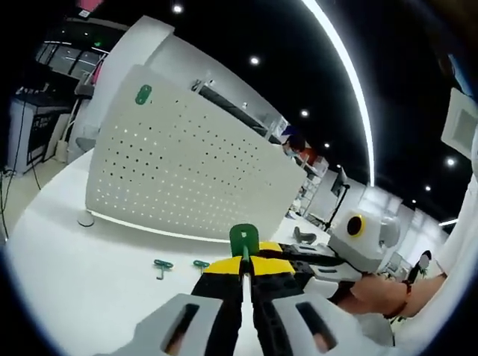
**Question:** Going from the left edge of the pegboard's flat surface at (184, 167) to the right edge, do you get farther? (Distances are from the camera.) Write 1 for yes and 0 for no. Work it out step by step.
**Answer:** Normal (right, down, forward): (0.50, 0.35, -0.79)
Result: 1

